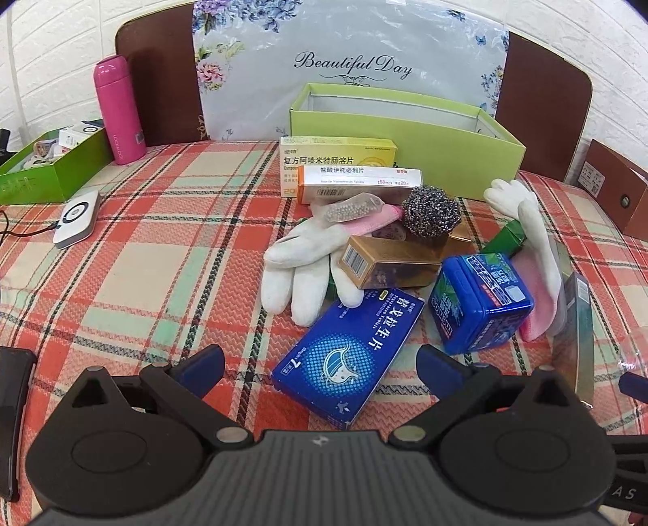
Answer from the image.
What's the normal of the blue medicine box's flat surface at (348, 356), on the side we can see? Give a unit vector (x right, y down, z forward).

[0.02, -0.74, -0.68]

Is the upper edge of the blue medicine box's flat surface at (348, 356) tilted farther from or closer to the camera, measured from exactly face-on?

farther from the camera

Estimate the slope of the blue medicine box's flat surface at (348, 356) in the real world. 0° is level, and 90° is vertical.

3°

